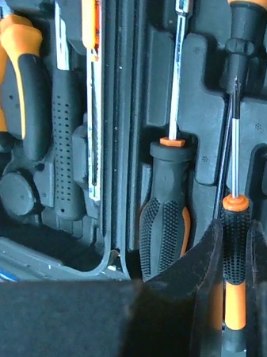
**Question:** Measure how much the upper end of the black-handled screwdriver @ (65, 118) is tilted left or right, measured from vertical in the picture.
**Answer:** Left by 1°.

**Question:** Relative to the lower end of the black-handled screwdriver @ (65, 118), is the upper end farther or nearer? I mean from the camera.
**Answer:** Nearer.

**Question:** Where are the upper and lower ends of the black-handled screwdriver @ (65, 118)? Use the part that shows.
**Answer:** (62, 3) and (67, 220)

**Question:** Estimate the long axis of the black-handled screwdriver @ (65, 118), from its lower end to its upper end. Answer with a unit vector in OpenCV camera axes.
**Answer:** x=0.04, y=-0.96, z=-0.29

